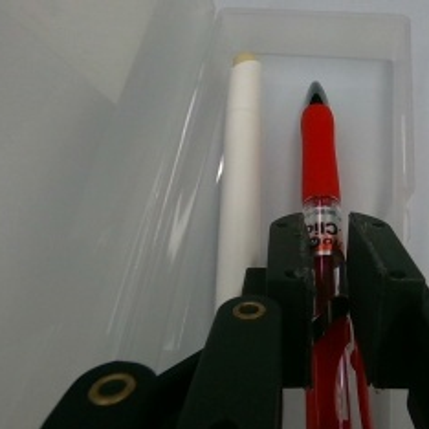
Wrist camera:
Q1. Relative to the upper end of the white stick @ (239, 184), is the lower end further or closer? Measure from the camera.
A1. closer

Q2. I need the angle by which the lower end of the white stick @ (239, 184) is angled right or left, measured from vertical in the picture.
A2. 3 deg left

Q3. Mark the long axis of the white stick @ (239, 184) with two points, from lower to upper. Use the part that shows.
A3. (234, 309) and (246, 53)

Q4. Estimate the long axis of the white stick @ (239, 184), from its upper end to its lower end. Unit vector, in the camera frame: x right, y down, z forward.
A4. [-0.07, 0.90, -0.42]

